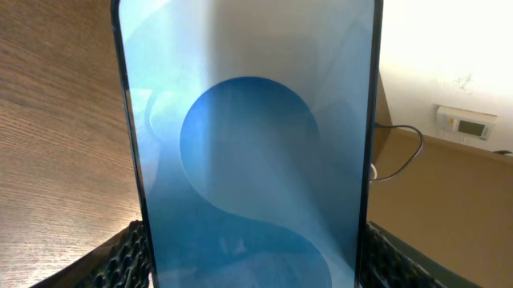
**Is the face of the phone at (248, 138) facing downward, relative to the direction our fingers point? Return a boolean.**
False

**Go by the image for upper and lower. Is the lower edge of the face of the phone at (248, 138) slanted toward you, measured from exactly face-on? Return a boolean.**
False

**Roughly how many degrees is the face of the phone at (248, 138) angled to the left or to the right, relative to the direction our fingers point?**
Left by 1 degree.

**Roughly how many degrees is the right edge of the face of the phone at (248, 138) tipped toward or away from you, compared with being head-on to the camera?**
Toward by 3 degrees.

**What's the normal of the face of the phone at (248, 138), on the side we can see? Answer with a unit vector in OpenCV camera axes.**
[-0.02, 0.22, -0.98]

